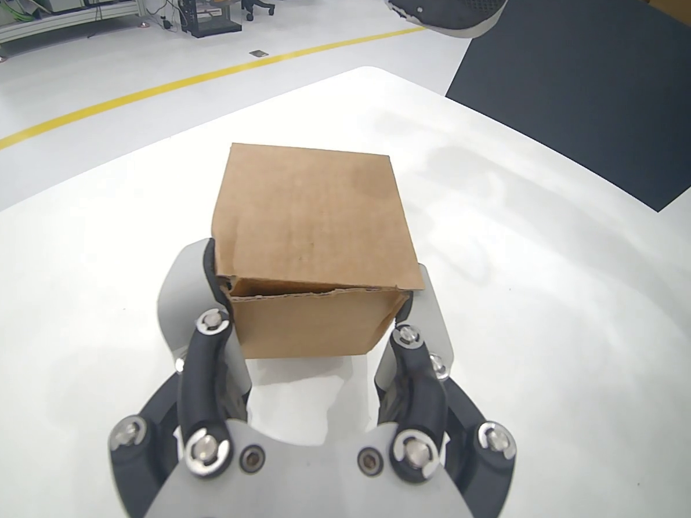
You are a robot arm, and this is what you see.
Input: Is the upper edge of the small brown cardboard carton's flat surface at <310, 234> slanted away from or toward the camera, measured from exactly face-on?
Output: Away.
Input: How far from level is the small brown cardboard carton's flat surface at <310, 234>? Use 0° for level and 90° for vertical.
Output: 4°.
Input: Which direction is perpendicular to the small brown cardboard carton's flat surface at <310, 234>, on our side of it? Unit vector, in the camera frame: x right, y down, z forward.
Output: x=0.18, y=-0.55, z=-0.82
